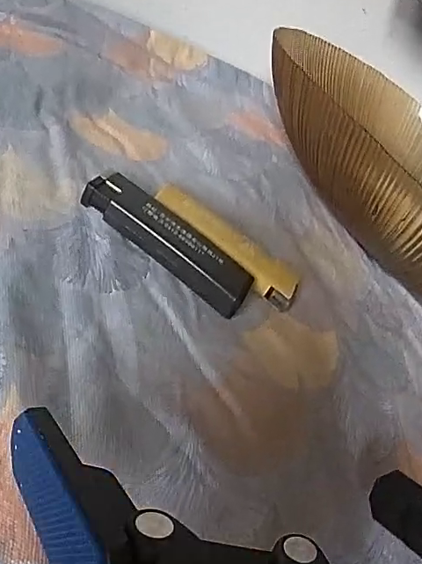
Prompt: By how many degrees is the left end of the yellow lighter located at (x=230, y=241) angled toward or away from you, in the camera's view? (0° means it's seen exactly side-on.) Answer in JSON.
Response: {"direction": "away", "degrees": 2}

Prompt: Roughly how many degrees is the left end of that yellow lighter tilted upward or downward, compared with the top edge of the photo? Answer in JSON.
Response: {"direction": "up", "degrees": 40}

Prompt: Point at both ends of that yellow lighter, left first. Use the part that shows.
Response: (x=161, y=187) and (x=295, y=300)

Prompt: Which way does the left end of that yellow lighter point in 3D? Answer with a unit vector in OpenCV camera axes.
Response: (-0.78, -0.62, 0.02)

